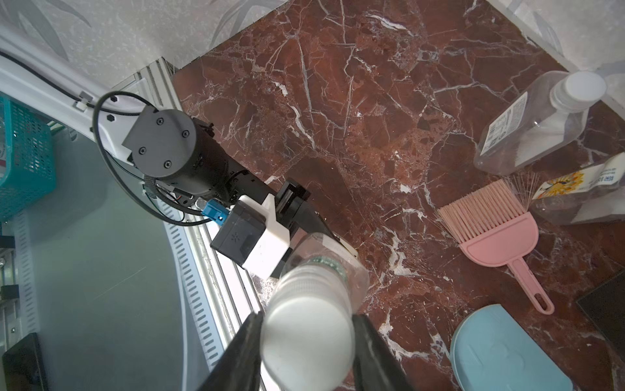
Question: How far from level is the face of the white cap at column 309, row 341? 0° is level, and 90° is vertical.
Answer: 14°

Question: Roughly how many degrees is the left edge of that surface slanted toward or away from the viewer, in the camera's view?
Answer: away from the viewer by 2°

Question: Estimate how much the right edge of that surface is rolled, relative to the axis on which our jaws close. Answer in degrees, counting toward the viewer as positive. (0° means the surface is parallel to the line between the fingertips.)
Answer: 2

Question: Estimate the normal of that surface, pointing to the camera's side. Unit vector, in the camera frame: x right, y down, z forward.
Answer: (-0.02, -0.04, -1.00)

